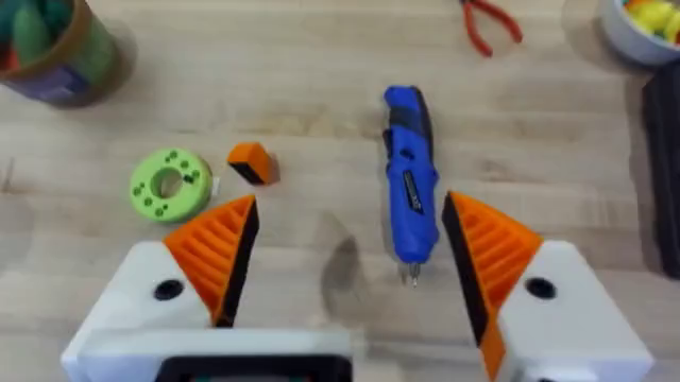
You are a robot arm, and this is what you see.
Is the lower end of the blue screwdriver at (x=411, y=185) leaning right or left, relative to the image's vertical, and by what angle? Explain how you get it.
Ends: lower (x=417, y=285); upper (x=405, y=85)
Result: Right by 3 degrees.
